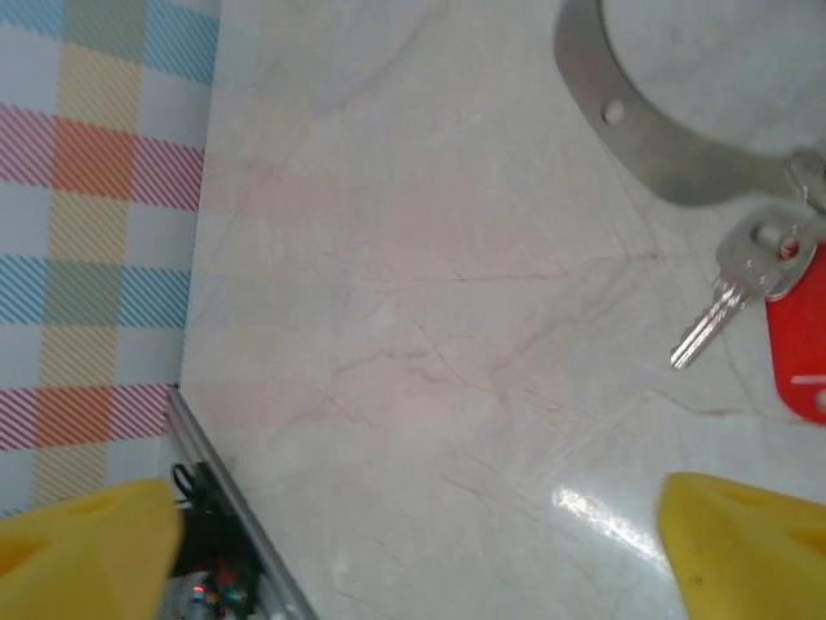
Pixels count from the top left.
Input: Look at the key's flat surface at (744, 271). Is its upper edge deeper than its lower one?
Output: yep
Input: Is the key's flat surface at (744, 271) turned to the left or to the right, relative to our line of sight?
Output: left
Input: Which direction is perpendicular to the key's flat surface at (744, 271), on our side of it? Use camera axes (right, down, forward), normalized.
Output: (-0.81, -0.08, -0.58)
